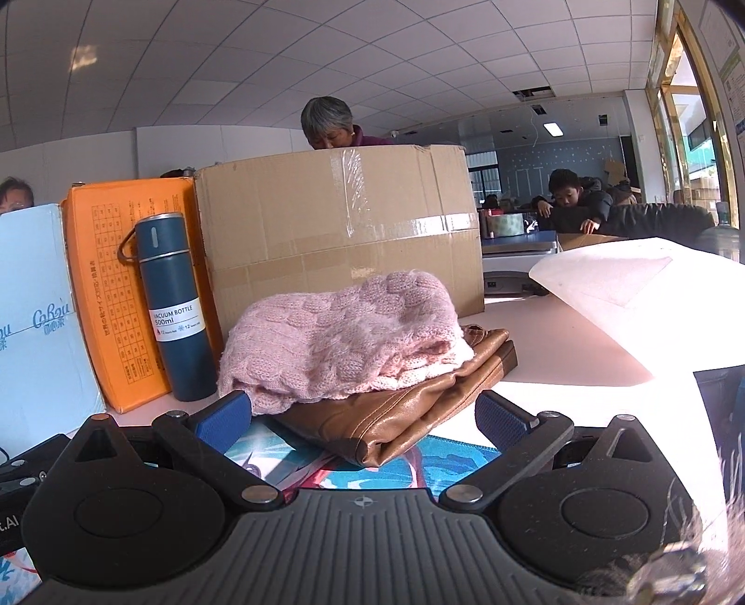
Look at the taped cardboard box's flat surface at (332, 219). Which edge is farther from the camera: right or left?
right

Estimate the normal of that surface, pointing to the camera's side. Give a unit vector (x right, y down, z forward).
(0.34, 0.09, -0.94)

